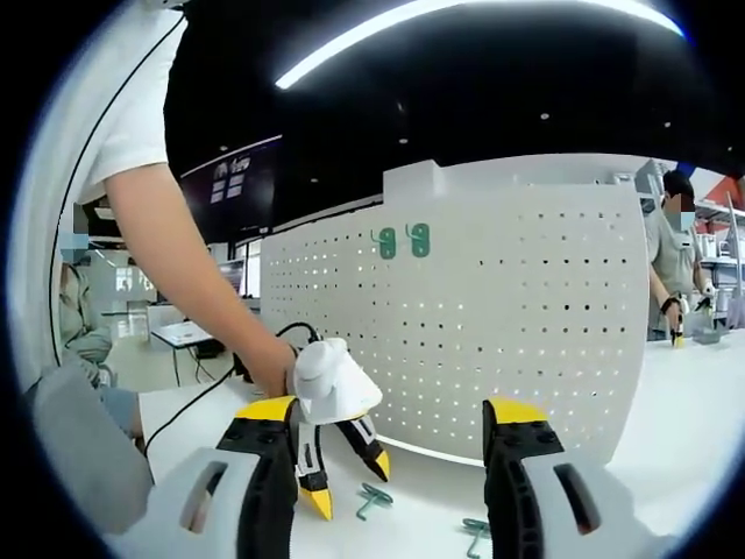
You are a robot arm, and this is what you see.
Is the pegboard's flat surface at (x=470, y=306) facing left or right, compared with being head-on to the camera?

Left

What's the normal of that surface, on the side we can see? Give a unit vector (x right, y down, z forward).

x=-0.58, y=-0.02, z=-0.81

